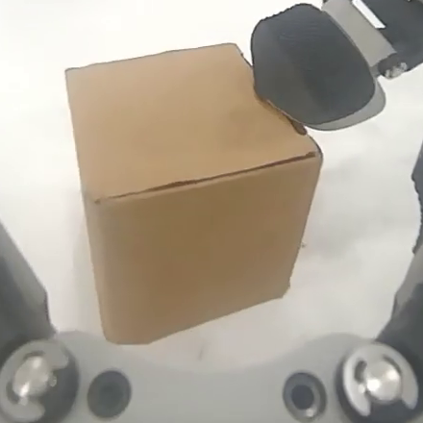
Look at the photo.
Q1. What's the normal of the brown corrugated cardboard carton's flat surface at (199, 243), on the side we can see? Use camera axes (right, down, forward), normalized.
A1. x=0.31, y=0.71, z=-0.63

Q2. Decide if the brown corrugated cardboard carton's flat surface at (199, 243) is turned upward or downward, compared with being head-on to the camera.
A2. down

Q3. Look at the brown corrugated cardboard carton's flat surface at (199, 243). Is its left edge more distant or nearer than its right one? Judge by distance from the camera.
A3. nearer

